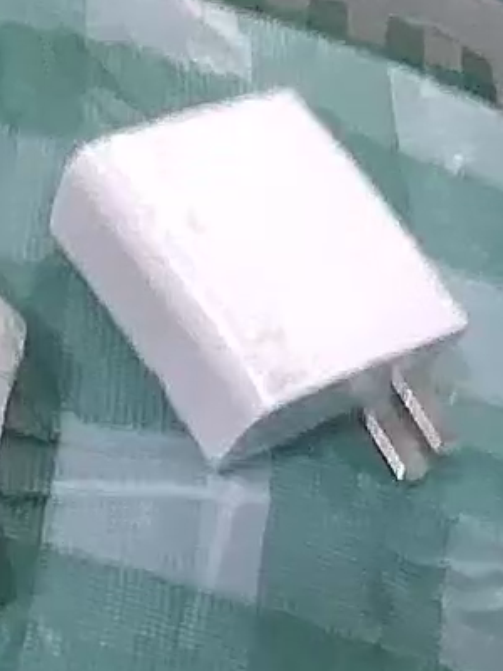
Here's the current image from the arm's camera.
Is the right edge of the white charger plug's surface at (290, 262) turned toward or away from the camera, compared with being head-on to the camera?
away from the camera
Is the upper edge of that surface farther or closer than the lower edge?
farther
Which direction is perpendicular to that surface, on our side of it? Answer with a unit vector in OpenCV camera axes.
(0.34, -0.48, -0.81)
